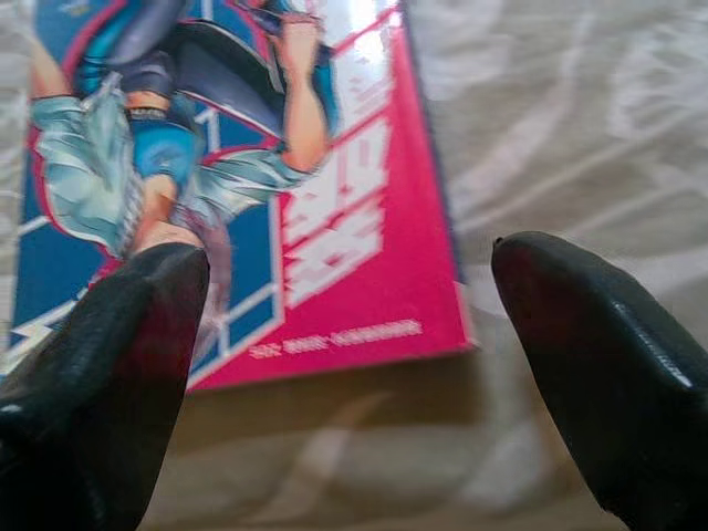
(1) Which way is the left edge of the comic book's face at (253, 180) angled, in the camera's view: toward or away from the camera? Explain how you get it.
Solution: Normal (right, down, forward): [-0.24, -0.26, -0.94]
Result: Away.
